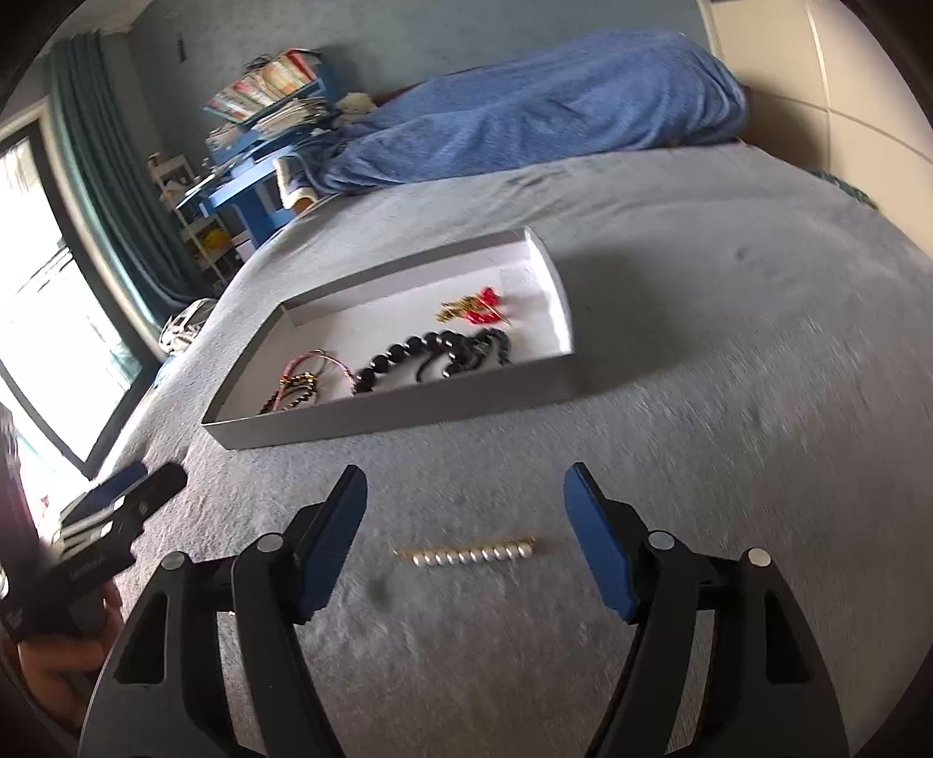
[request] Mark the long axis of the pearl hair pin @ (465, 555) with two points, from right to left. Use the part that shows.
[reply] (535, 547) and (393, 558)
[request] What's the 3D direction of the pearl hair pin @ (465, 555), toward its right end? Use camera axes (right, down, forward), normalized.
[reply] [0.96, -0.20, -0.20]
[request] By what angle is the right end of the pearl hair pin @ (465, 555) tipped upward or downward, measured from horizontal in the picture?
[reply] upward by 5 degrees
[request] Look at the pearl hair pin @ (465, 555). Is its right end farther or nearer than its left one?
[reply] nearer
